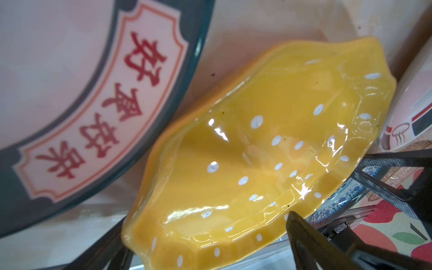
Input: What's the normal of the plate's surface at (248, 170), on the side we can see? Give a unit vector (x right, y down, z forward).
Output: [0.37, 0.53, -0.76]
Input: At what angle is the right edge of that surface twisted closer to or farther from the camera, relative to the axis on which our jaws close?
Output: farther by 20°
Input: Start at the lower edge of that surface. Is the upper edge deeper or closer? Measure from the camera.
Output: closer
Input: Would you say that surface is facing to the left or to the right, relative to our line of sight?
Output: right
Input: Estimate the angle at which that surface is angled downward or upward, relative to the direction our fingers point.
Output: down by 7°
